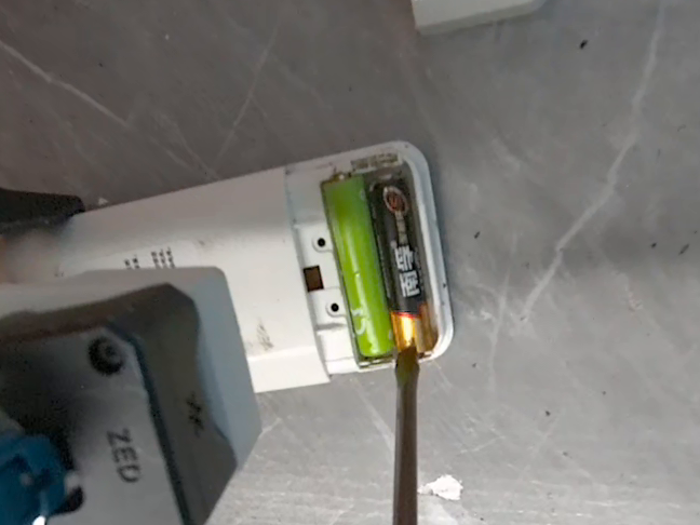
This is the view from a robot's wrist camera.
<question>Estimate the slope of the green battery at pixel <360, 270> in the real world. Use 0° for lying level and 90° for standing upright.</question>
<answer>6°</answer>
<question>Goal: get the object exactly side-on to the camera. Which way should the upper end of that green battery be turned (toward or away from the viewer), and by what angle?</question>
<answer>turn it away from the viewer by 6°</answer>
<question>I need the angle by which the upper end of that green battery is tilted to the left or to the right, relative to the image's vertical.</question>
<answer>left by 12°</answer>
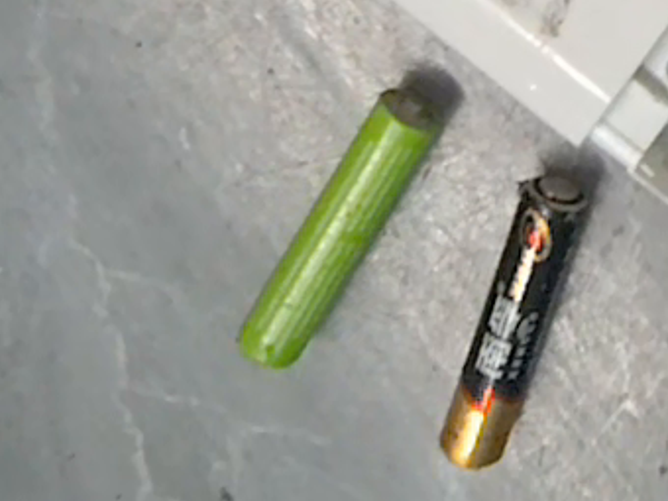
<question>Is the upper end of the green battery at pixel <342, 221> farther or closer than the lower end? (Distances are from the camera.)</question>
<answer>closer</answer>
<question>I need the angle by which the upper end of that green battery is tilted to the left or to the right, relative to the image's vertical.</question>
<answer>right by 32°</answer>
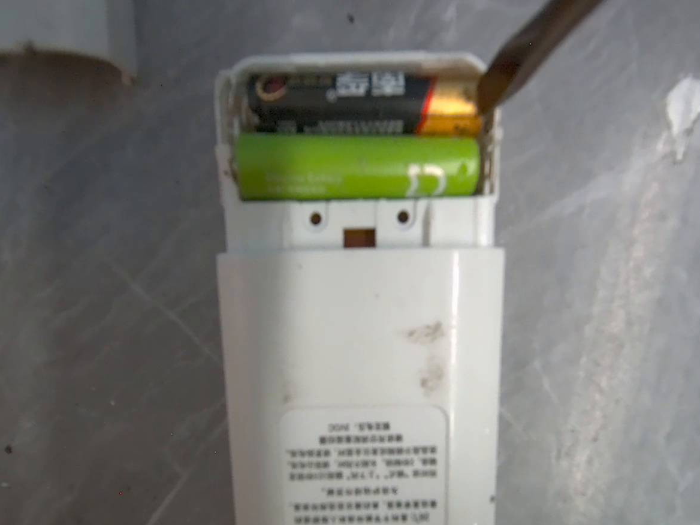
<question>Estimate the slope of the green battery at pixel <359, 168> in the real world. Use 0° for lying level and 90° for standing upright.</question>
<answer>8°</answer>
